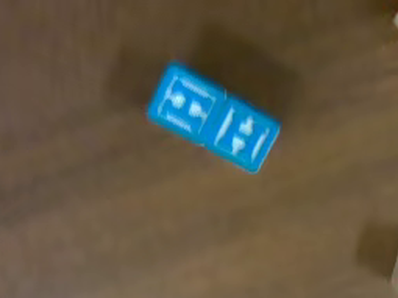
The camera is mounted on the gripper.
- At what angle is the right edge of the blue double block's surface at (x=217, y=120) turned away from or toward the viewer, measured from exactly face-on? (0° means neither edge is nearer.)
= Toward the viewer by 7°
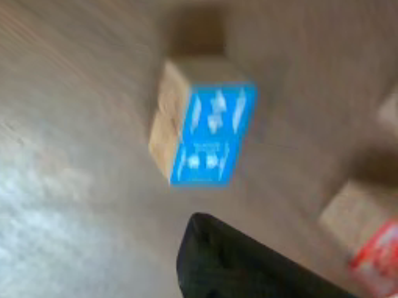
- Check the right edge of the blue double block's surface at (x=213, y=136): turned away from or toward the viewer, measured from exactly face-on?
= Away from the viewer
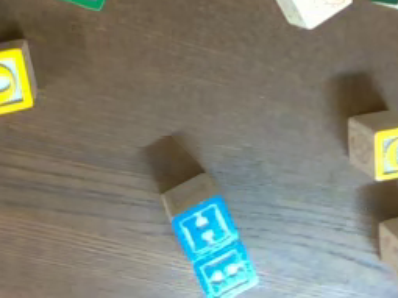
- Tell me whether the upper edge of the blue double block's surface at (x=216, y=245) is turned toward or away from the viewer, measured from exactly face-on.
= Toward the viewer
